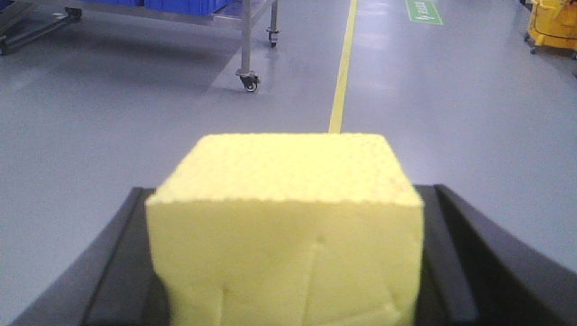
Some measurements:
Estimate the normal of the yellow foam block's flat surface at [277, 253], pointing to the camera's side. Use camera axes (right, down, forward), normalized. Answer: (-0.02, 0.42, -0.91)
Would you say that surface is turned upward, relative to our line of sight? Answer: no
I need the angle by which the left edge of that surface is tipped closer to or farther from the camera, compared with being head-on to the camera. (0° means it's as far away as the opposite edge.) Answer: 3° farther
